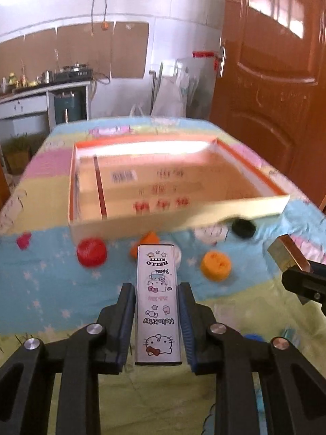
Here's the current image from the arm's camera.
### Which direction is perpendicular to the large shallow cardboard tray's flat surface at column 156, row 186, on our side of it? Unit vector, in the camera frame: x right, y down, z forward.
(0.11, -0.74, -0.66)

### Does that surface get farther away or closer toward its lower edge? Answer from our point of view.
Closer.

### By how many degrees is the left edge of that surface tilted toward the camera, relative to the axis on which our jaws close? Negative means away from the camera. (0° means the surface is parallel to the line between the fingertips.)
5

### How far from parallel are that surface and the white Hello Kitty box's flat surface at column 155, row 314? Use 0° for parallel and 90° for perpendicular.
7°.

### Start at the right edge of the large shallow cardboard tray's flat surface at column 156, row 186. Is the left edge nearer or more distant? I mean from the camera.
Nearer.

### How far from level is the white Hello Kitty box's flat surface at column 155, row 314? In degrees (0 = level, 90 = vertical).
7°.

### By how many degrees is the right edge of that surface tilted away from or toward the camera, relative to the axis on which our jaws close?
0°.

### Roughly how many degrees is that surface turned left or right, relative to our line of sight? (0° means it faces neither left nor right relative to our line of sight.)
0°.

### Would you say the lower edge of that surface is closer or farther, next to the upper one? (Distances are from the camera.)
Closer.

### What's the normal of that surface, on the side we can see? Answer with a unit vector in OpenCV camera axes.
(0.03, -0.69, -0.72)

